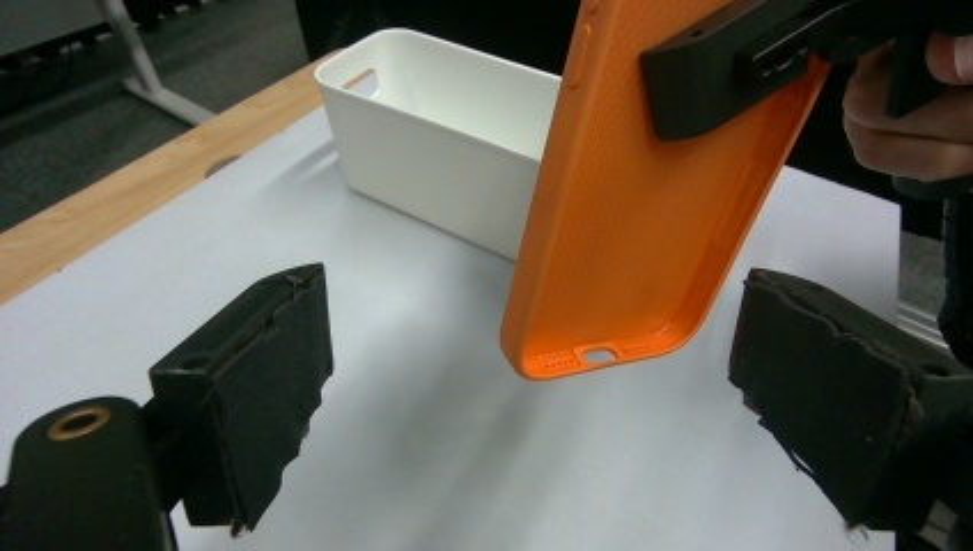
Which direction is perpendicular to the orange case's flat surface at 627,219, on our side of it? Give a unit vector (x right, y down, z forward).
[0.44, 0.53, -0.72]

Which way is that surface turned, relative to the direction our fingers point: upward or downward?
downward

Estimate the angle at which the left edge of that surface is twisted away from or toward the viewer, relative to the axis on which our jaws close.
toward the viewer by 26 deg

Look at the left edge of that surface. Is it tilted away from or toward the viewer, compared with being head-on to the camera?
toward the viewer

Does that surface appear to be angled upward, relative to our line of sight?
nope

